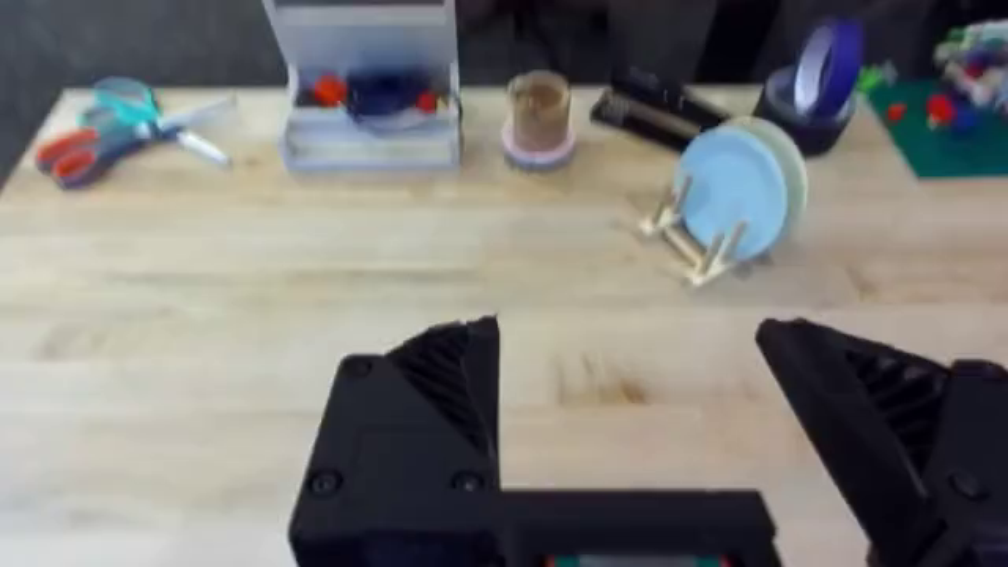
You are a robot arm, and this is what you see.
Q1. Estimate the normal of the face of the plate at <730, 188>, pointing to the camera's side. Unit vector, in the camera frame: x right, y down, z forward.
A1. [-0.82, 0.34, -0.46]

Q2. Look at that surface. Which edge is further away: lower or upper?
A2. lower

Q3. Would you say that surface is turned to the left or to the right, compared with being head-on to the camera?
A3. left

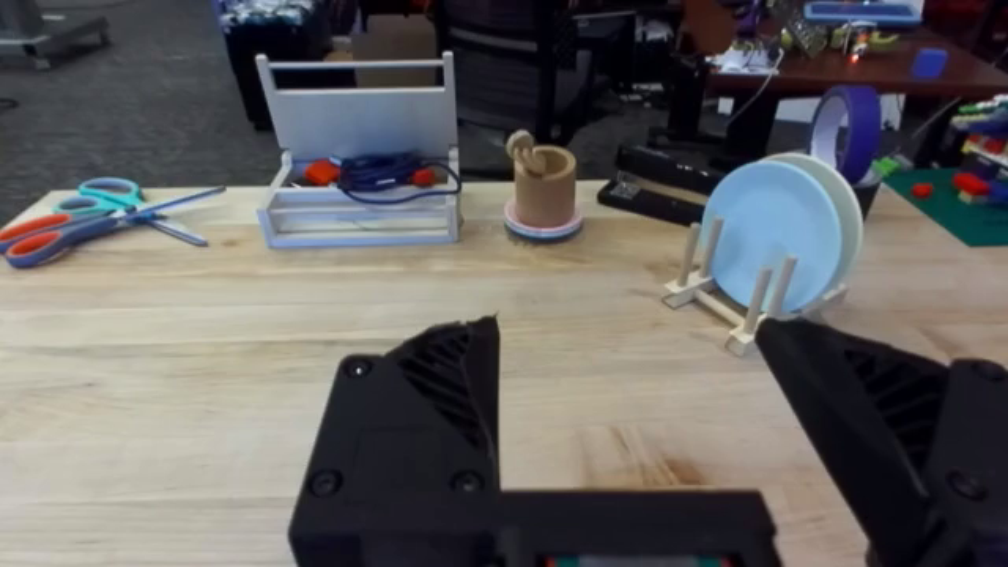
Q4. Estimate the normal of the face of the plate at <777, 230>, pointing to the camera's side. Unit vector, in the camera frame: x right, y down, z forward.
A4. [-0.82, 0.18, -0.54]

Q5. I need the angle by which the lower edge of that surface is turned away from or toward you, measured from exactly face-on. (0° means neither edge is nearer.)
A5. 8 degrees away

